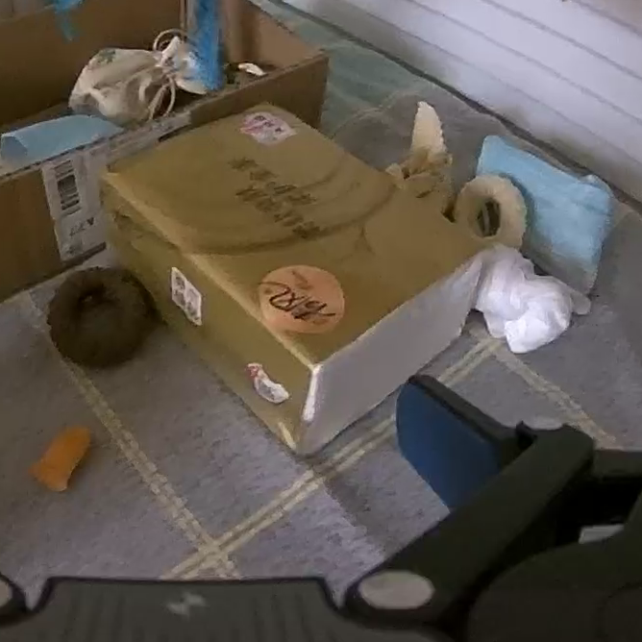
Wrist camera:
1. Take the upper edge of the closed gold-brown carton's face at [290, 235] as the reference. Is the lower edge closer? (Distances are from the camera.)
Yes.
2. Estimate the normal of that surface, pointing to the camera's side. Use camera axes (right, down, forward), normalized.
x=0.12, y=-0.64, z=-0.76
